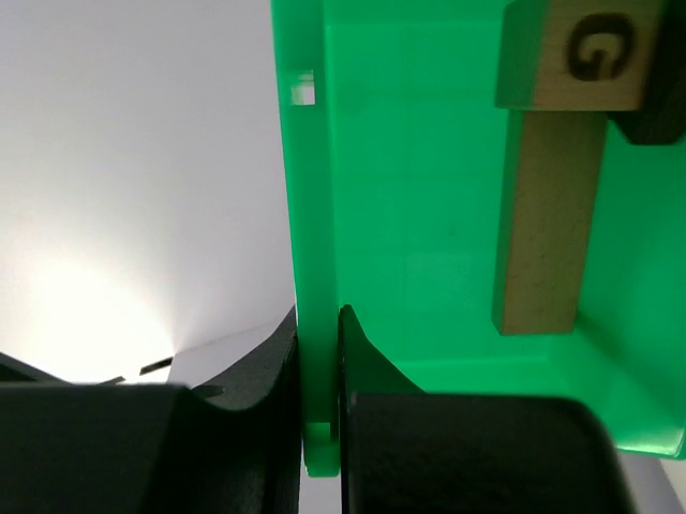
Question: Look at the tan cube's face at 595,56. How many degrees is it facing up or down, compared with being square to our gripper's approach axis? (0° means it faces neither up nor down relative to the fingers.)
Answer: Up by 21°

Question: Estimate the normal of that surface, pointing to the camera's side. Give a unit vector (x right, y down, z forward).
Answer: [0.00, 0.48, -0.88]

